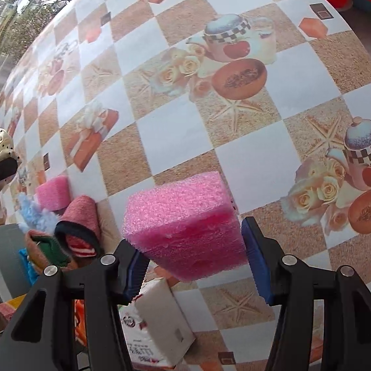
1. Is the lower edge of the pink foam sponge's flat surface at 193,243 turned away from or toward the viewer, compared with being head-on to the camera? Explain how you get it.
Normal (right, down, forward): (0.16, 0.66, -0.74)
Result: Away
